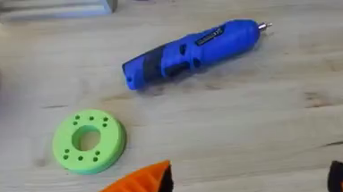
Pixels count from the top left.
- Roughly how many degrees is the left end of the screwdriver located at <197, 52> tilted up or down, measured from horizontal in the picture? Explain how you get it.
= Ends: left <124, 80>; right <269, 24>
Result: 21° down.
